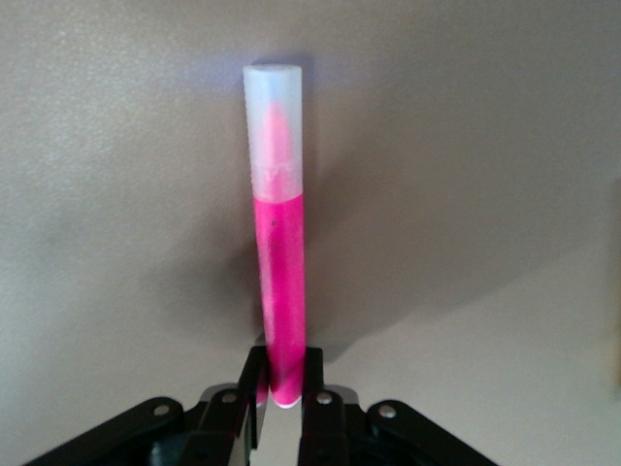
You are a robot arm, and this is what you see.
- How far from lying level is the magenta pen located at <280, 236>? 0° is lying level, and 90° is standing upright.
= 3 degrees.
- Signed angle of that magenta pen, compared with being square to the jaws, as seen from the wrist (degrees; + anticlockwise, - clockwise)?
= 0
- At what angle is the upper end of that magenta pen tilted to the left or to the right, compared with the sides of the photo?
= Left by 3 degrees.
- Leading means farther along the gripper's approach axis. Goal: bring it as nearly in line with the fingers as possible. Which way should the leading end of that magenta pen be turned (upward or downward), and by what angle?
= Turn it up by 69 degrees.
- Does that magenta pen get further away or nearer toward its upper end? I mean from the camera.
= Nearer.
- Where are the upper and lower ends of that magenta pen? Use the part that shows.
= <270, 65> and <290, 407>
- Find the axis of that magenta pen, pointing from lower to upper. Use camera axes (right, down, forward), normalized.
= [-0.01, -0.89, -0.46]
